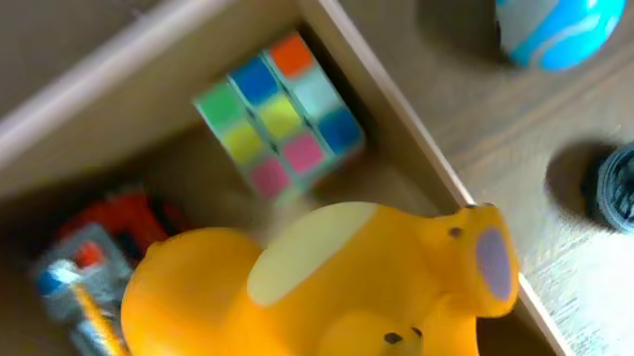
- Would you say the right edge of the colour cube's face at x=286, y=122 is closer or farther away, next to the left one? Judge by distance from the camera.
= closer
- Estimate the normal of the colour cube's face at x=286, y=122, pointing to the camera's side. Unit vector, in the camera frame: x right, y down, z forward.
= (-0.14, -0.06, -0.99)
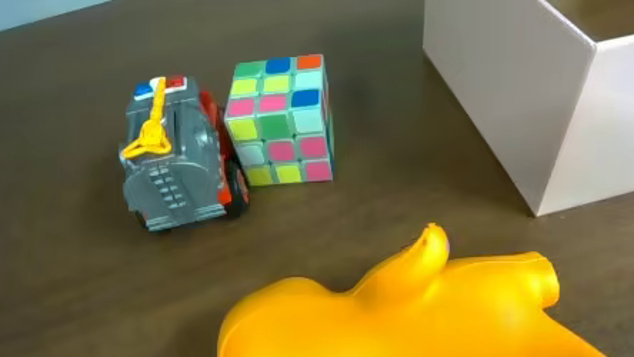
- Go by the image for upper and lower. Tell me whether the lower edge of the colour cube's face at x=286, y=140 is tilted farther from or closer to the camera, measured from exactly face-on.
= farther
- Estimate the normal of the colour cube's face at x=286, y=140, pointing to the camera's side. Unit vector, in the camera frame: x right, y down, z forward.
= (0.02, 0.73, -0.68)
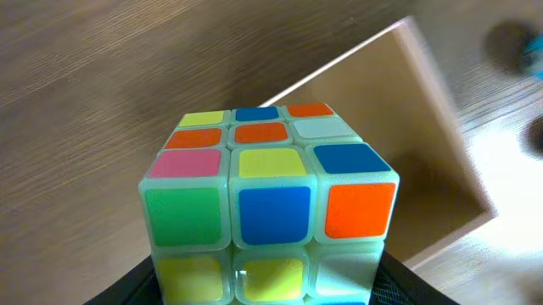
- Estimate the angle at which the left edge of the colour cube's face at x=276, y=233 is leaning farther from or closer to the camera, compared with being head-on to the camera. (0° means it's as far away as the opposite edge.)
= closer by 6 degrees
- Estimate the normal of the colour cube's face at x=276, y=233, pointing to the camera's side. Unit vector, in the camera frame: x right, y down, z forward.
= (0.06, 0.38, -0.92)
